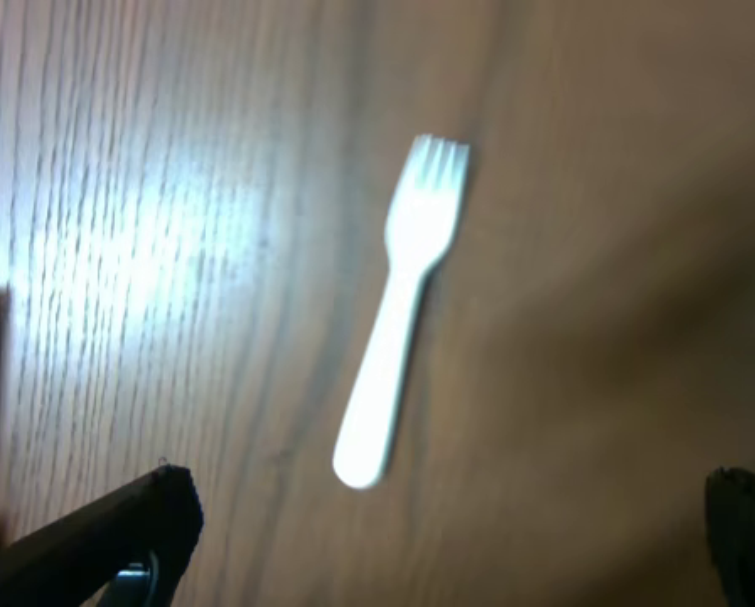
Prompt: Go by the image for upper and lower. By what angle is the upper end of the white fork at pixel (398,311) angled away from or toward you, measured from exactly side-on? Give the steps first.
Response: Ends: upper (442,138); lower (352,487)
Axis, lower to upper (right, down, forward): (0.24, -0.96, -0.16)
Result: Toward me by 11°.

